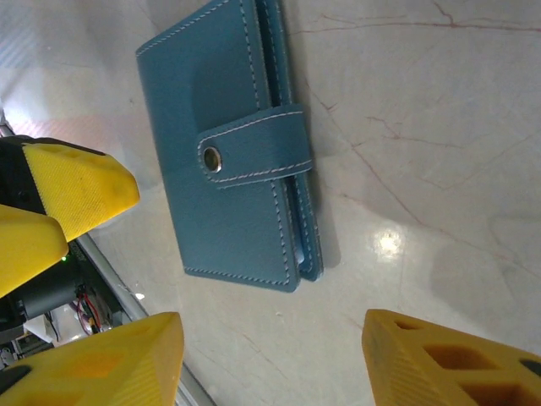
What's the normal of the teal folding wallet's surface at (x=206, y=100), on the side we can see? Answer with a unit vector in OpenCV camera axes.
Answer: [-0.62, 0.23, -0.75]
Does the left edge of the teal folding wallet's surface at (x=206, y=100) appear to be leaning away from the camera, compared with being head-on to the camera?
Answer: Yes
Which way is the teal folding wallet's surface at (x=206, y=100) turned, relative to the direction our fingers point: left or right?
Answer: Left
